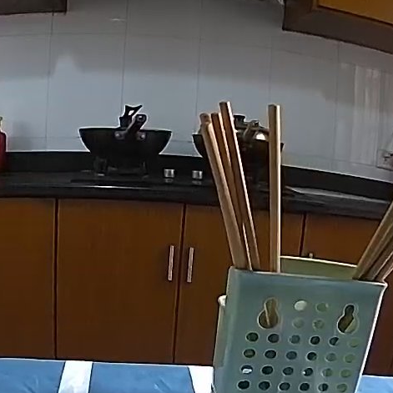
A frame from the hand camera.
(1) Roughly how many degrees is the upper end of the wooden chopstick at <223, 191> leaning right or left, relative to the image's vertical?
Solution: 14° left.
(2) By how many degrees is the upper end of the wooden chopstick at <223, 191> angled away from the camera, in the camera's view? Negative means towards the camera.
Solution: -27
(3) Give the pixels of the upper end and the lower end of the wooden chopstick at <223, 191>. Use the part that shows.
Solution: <203, 113> and <242, 270>
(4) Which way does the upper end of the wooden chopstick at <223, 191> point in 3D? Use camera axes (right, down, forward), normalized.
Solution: (-0.24, -0.87, -0.43)
